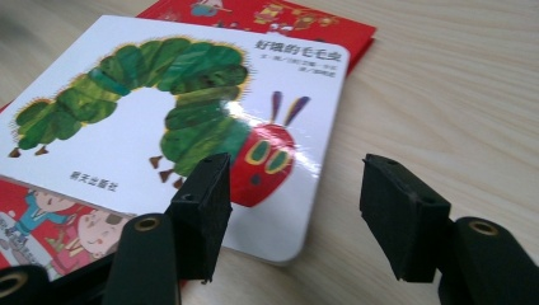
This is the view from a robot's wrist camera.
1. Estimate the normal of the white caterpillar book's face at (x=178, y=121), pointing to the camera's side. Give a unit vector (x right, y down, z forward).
[-0.08, -0.52, -0.85]
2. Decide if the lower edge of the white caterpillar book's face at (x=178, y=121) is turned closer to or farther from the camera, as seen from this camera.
closer to the camera
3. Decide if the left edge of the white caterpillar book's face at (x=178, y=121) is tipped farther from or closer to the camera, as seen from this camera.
farther from the camera
